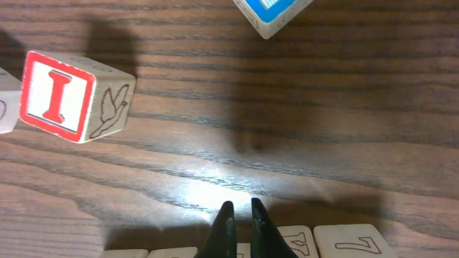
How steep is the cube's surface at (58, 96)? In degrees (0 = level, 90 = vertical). 1°.
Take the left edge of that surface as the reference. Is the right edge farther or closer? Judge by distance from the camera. Closer.
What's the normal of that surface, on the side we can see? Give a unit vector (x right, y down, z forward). x=-0.14, y=0.19, z=-0.97
